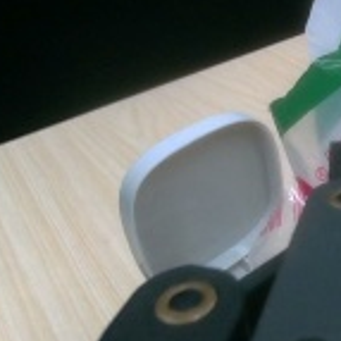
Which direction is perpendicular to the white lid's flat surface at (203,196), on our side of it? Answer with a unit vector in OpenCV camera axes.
(0.53, 0.46, -0.71)
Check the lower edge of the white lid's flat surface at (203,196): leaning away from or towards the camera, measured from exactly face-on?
away from the camera
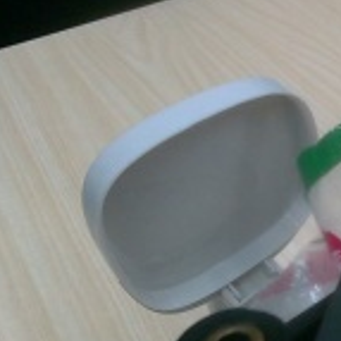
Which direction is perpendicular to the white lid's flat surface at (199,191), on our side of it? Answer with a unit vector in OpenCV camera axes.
(0.49, 0.58, -0.64)
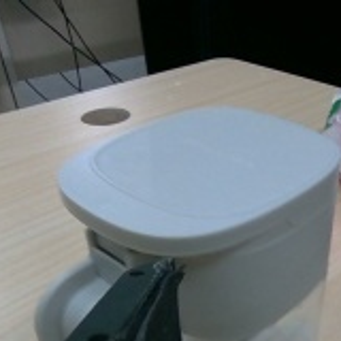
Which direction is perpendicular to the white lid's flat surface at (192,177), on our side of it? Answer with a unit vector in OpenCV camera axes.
(-0.09, -0.87, -0.48)
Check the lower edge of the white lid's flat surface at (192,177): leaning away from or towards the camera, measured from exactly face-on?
towards the camera
